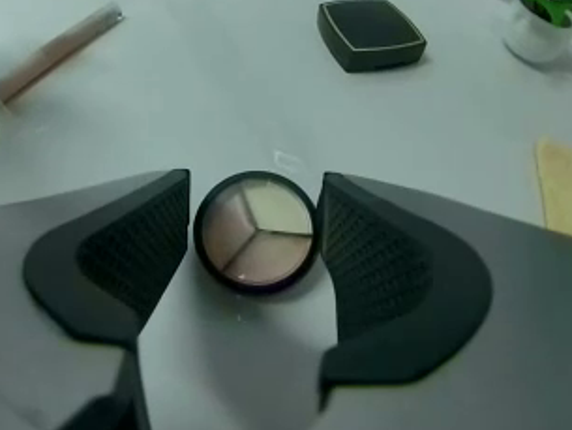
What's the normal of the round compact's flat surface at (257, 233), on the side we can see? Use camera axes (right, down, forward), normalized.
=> (0.07, -0.25, -0.97)
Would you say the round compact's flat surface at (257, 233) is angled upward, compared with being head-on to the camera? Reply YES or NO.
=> YES
